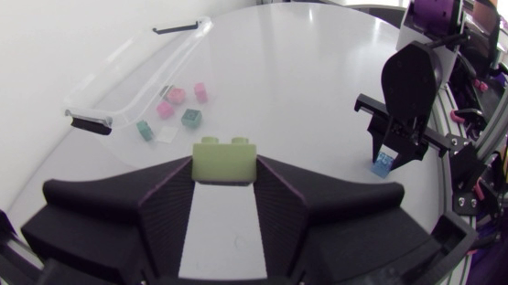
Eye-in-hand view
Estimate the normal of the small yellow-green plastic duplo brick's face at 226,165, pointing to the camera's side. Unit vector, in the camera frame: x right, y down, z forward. [0.12, -0.07, -0.99]
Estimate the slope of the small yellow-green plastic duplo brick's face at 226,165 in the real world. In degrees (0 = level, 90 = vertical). 35°.
